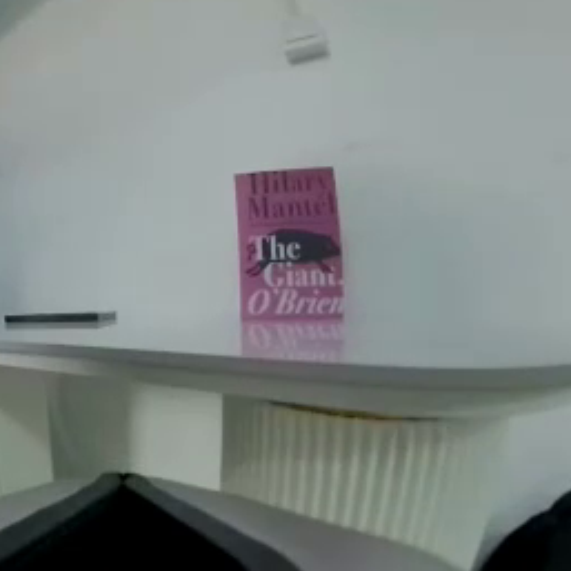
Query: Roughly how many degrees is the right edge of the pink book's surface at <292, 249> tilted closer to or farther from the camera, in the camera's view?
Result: farther from the camera by 6°
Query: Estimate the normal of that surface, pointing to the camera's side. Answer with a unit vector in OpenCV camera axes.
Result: [0.09, -0.06, -0.99]
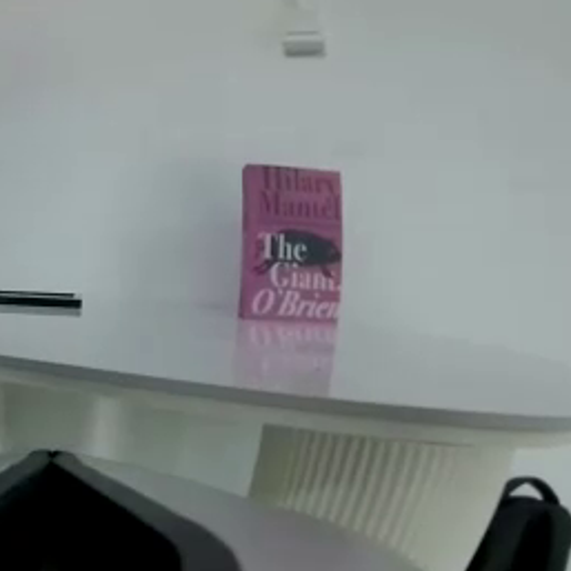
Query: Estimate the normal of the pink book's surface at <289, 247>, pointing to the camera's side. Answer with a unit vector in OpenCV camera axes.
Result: [0.38, 0.02, -0.92]
